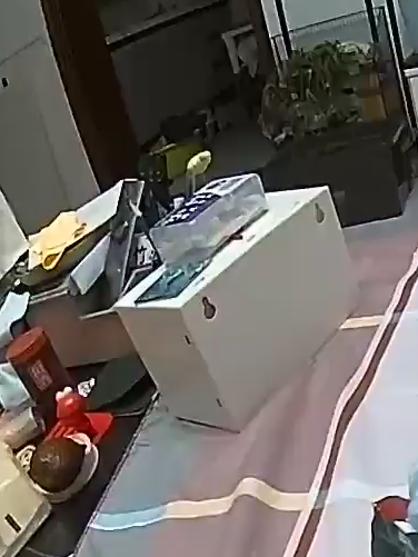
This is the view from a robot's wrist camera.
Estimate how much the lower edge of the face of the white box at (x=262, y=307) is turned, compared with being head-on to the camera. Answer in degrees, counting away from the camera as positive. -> 3
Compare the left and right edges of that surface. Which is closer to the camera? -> Left.
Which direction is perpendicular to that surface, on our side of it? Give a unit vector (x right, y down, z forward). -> (0.63, 0.00, -0.78)
